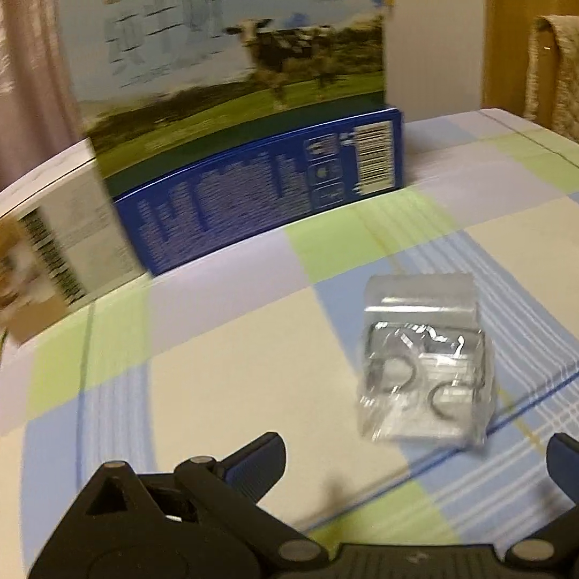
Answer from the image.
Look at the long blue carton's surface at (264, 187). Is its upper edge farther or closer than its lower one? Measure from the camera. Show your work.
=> Normal (right, down, forward): (0.27, 0.55, -0.79)
Result: closer
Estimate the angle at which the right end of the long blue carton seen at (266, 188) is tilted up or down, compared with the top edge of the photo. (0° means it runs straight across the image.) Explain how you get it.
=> Ends: right (408, 145); left (130, 247)
Result: 20° up
